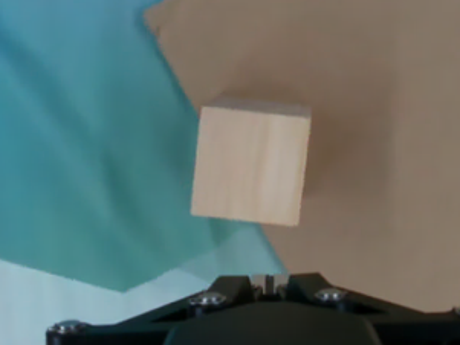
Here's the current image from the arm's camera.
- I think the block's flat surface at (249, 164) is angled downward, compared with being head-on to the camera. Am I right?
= Yep
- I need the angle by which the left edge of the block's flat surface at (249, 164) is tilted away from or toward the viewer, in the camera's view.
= Away from the viewer by 5 degrees
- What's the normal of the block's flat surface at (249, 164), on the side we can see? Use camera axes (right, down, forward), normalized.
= (-0.11, 0.19, -0.97)
